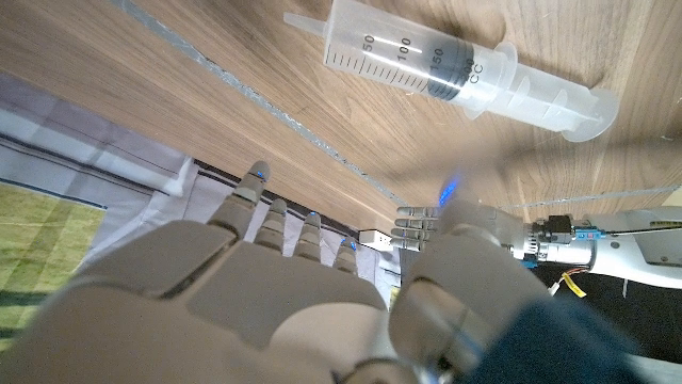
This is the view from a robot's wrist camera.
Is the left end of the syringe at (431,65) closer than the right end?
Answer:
yes
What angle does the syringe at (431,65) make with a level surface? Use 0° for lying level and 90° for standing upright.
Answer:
0 degrees
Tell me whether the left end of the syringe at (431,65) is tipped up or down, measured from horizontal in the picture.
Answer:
up
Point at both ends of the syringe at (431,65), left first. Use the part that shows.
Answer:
(284,17) and (611,123)
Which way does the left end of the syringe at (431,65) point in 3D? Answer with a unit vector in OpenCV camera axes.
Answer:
x=-0.97, y=-0.17, z=-0.18
